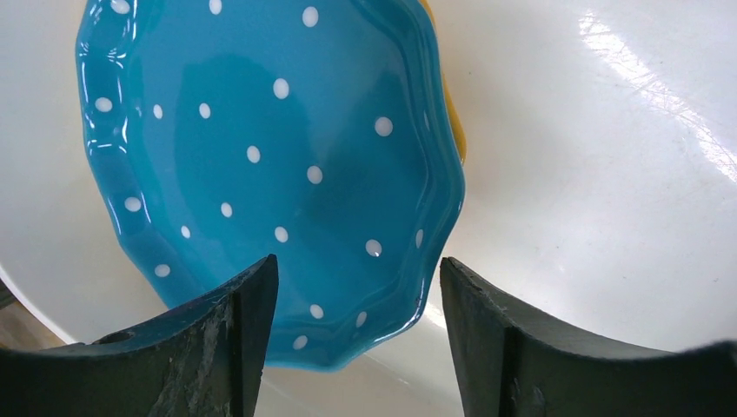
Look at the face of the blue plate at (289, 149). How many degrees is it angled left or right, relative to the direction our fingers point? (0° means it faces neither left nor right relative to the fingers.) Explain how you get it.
Normal (right, down, forward): x=-0.43, y=0.29, z=-0.85
Fingers: x=0.00, y=-0.76, z=0.65
Result: 29 degrees left
